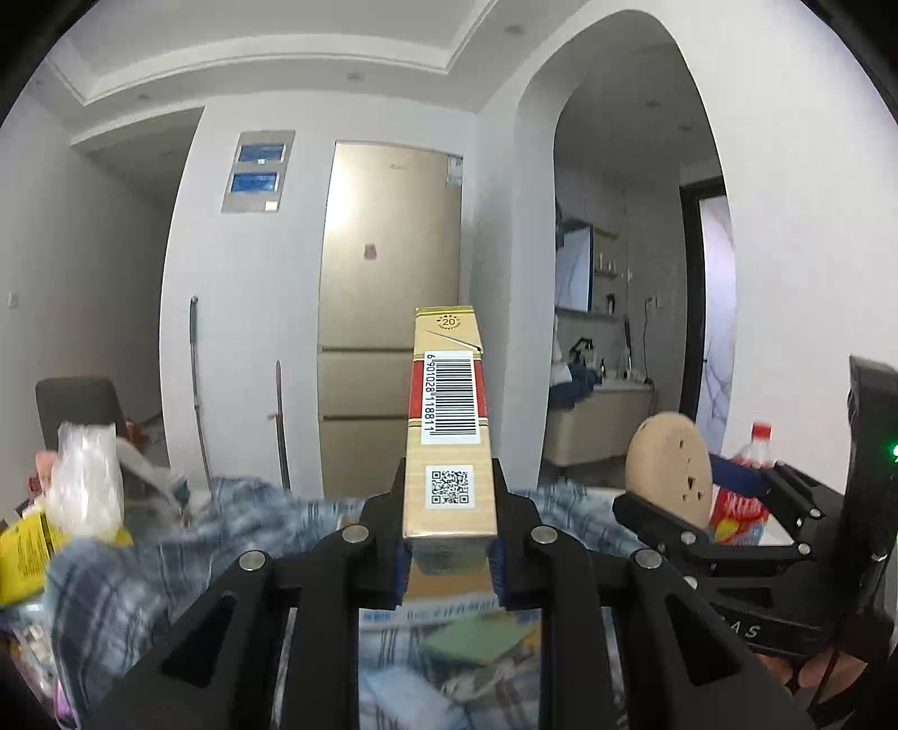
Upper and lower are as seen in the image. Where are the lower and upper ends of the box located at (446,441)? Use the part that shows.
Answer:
(446,574) and (447,306)
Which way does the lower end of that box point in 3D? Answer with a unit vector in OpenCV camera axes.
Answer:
x=0.00, y=0.71, z=-0.70
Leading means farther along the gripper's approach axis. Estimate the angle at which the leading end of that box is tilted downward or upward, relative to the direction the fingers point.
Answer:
32° up.
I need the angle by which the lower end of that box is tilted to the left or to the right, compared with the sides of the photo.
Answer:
0°.
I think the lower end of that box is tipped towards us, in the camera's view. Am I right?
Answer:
Yes.
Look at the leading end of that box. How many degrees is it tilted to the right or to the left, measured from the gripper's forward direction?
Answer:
0°.
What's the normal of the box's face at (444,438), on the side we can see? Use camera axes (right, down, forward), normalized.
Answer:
x=-0.07, y=-0.71, z=-0.70
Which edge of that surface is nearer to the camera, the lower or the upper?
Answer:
Lower.
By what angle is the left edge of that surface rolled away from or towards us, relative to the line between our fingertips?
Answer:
5° away.
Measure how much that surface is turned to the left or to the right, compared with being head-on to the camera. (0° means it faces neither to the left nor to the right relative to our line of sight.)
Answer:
6° left.
